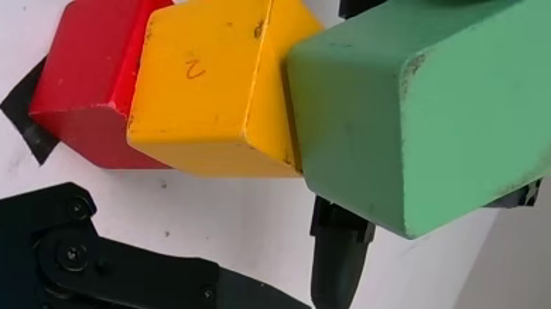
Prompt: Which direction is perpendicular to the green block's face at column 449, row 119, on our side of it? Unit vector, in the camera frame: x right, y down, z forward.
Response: x=0.56, y=0.26, z=-0.78

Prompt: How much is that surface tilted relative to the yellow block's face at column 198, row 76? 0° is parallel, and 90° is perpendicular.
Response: 70 degrees.

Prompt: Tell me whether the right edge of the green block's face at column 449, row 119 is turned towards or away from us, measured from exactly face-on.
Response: Away.

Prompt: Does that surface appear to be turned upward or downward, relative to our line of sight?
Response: Down.

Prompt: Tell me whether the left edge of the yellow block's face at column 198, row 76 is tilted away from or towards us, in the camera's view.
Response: Away.

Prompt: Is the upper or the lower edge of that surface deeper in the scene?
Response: Upper.

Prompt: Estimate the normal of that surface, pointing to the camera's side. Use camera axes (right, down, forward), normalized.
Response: x=-0.43, y=-0.31, z=-0.85

